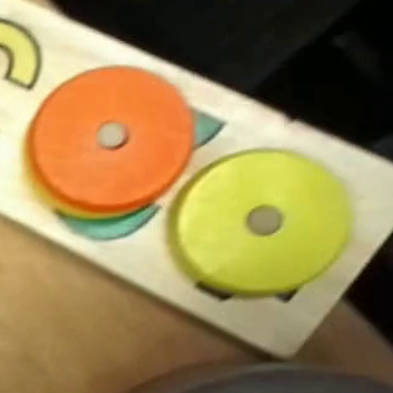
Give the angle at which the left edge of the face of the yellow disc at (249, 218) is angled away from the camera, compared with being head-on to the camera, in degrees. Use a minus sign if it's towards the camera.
-14
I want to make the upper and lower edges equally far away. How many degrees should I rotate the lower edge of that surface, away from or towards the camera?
turn it away from the camera by 6 degrees
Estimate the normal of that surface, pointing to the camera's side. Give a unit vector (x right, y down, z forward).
[0.20, -0.12, -0.97]
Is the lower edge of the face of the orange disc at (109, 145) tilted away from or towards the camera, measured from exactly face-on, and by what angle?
towards the camera by 10 degrees
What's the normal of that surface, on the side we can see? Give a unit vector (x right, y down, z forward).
[0.18, -0.11, -0.98]
